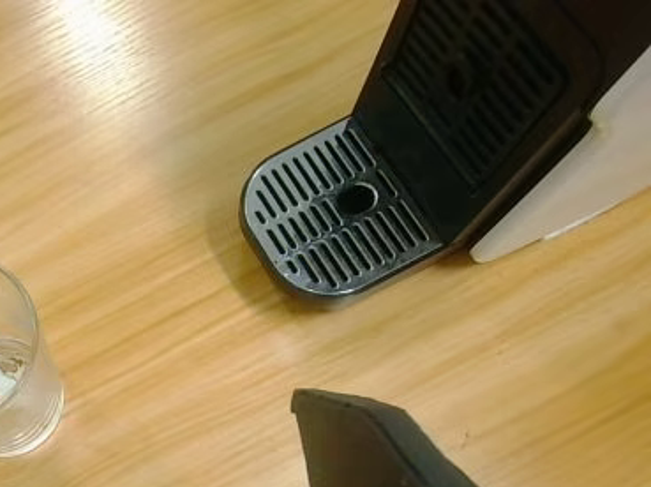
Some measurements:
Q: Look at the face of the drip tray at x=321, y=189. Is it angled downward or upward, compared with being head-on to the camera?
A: up
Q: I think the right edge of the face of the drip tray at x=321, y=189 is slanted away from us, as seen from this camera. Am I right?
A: yep
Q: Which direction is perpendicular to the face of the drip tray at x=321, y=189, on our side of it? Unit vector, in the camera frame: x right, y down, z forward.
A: x=0.25, y=-0.50, z=-0.83
